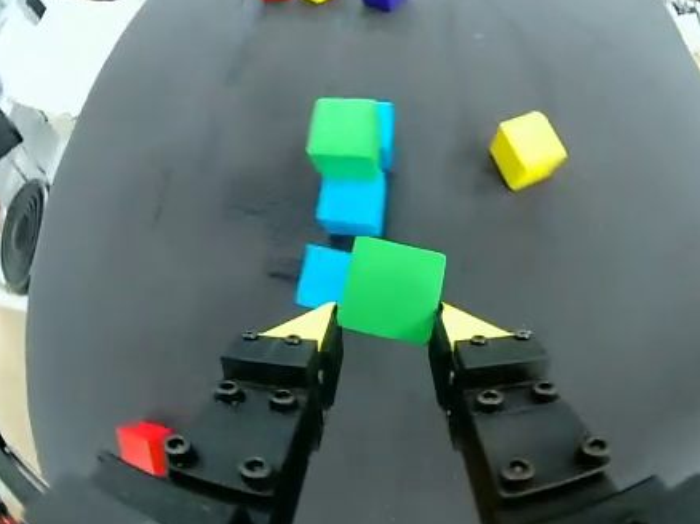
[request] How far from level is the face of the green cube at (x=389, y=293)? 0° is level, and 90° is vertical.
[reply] 2°.
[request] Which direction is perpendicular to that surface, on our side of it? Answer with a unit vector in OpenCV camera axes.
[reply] (-0.13, -0.11, -0.99)
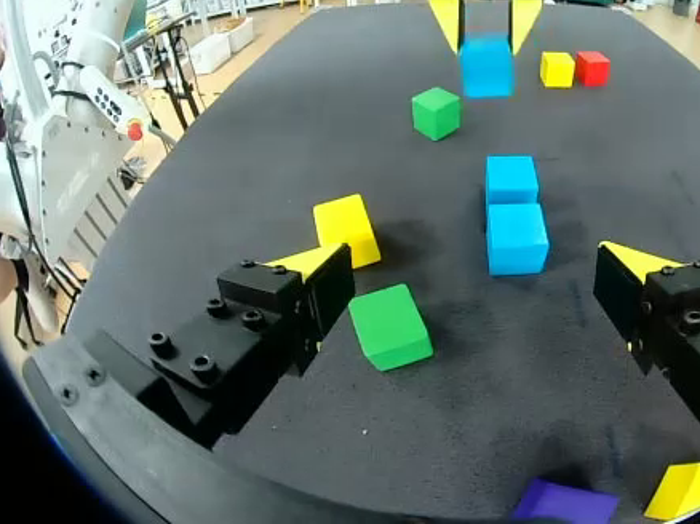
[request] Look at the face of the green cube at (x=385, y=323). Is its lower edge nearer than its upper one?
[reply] Yes.
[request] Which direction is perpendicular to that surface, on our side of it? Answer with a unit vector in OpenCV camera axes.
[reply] (-0.24, -0.52, -0.82)
